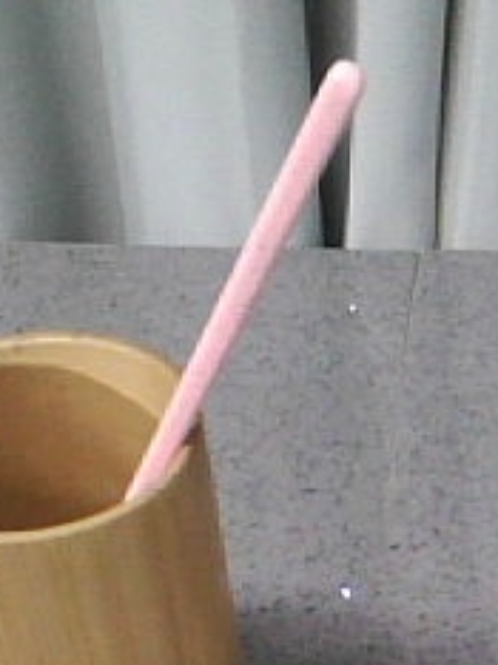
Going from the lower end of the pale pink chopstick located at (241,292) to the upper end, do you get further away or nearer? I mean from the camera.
Nearer.
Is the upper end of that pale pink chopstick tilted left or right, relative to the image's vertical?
Right.
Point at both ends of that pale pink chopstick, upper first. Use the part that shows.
(355,64) and (134,505)
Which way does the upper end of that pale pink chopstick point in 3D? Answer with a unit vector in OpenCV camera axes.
x=0.40, y=-0.75, z=-0.53
